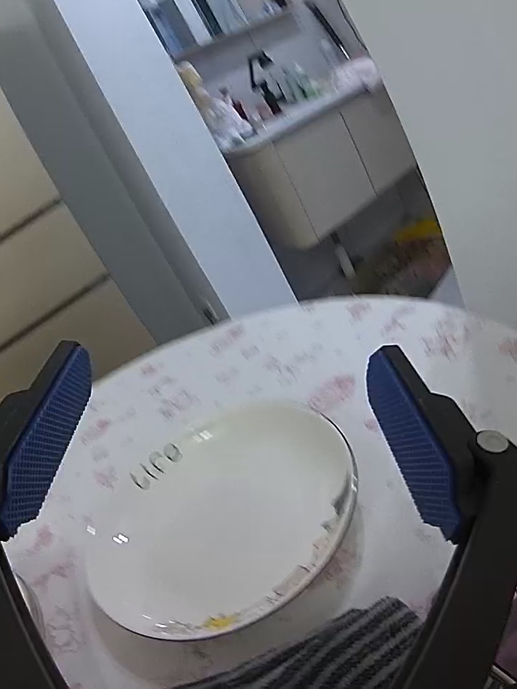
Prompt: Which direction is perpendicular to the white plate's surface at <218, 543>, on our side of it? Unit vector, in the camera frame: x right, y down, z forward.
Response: x=-0.45, y=-0.75, z=-0.49

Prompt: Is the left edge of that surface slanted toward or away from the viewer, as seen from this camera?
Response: Away from the viewer.

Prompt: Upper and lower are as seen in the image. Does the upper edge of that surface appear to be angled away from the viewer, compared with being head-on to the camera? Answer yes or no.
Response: Yes.

